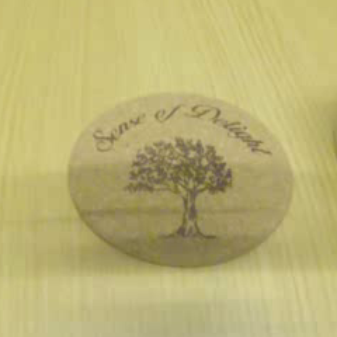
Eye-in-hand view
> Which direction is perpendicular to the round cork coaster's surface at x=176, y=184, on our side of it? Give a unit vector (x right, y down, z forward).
x=0.03, y=-0.58, z=-0.81
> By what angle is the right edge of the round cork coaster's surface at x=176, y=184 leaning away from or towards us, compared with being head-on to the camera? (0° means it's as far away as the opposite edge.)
3 degrees away
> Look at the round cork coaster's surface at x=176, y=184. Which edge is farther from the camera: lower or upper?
Upper
